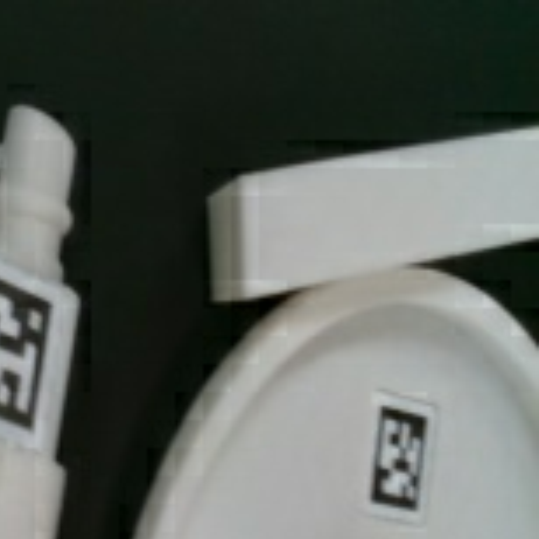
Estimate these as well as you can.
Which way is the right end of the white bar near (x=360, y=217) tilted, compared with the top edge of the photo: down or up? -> up
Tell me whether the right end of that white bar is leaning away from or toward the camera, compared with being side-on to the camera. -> away
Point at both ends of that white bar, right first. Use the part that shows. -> (x=538, y=179) and (x=212, y=248)
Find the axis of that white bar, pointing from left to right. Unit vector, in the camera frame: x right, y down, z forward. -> (0.91, -0.10, 0.41)
